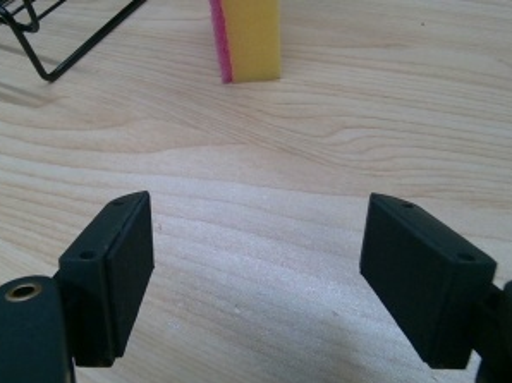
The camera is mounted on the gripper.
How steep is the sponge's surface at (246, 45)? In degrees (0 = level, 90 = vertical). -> 89 degrees
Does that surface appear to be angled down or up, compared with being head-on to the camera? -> down
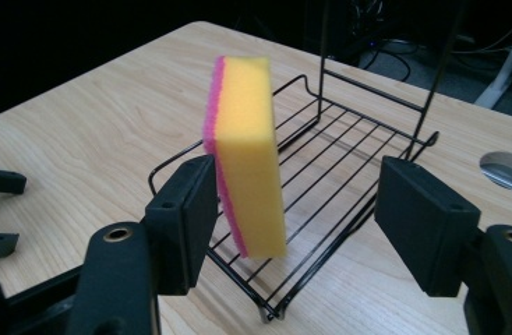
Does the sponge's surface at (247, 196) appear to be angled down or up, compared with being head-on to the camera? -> down
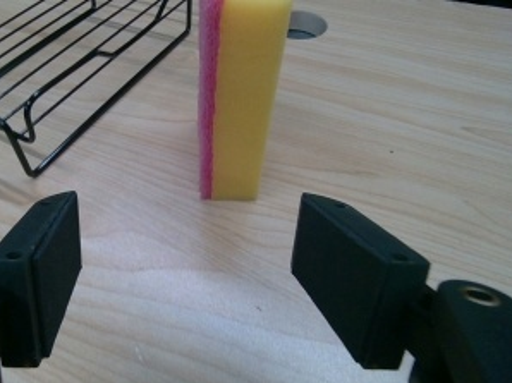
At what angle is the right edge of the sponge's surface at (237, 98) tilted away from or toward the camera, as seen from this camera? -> 3 degrees away from the camera
